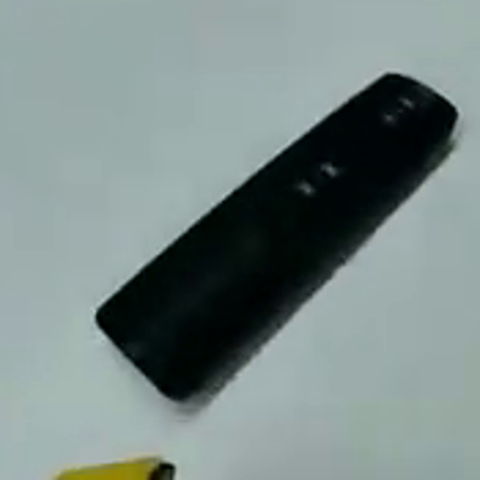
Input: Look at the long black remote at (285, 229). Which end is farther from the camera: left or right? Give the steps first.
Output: Ends: right (437, 89); left (137, 370)
Axis, left to right (right, down, forward): [0.70, -0.63, 0.34]
Result: Right.
